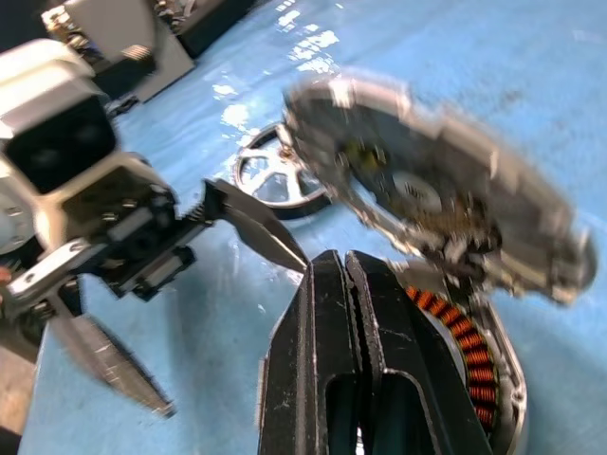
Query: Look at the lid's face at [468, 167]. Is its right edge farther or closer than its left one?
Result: closer
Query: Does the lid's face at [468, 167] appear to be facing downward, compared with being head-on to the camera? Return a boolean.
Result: true
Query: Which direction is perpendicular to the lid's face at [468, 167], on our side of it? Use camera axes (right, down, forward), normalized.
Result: (-0.57, 0.82, -0.09)
